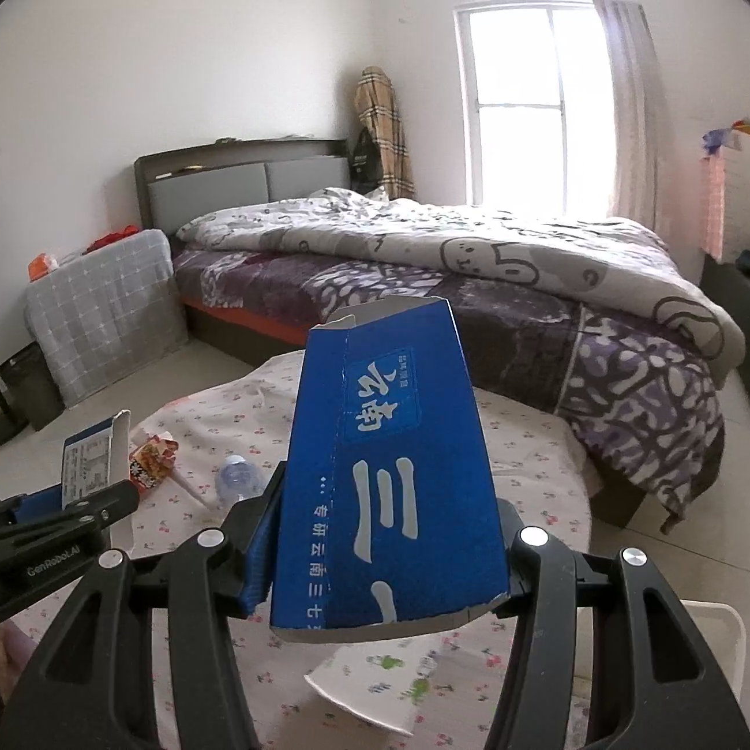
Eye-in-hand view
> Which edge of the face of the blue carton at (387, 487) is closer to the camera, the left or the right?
right
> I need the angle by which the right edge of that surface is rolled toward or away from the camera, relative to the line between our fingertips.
12° toward
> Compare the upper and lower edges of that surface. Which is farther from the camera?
upper
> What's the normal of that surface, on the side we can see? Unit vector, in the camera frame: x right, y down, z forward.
[-0.20, -0.68, -0.71]
